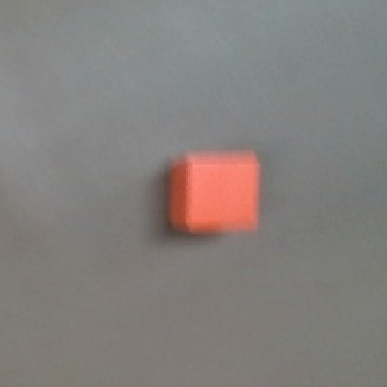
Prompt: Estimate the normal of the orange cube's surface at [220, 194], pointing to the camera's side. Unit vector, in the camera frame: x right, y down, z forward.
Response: x=0.34, y=-0.02, z=-0.94

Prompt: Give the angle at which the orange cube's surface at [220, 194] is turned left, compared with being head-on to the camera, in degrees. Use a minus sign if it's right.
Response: -22

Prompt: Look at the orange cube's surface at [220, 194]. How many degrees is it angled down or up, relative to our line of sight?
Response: Up by 1°.

